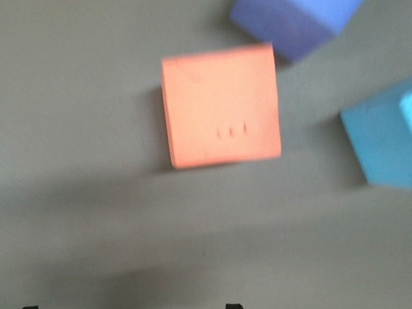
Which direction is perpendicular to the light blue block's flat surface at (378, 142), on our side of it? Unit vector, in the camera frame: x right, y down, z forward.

(-0.90, 0.42, -0.10)

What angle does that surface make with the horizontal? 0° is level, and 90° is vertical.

89 degrees

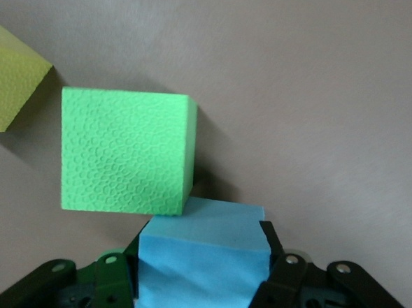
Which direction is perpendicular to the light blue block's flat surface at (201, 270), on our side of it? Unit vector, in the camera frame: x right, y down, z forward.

(-0.08, 0.09, -0.99)

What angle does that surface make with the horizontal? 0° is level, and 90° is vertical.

3 degrees

